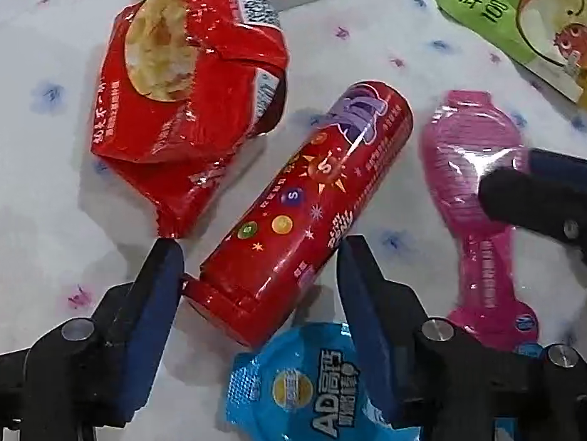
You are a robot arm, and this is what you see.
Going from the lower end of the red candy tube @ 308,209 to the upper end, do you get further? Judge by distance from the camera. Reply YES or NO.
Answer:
YES
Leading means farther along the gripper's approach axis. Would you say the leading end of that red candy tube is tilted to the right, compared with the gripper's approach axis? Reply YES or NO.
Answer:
YES
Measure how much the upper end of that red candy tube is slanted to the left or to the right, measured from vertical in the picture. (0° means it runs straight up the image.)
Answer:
to the right by 34 deg
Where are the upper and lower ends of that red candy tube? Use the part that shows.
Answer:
388,85 and 222,329
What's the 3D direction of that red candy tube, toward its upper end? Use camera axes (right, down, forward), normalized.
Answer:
x=0.52, y=-0.75, z=0.42
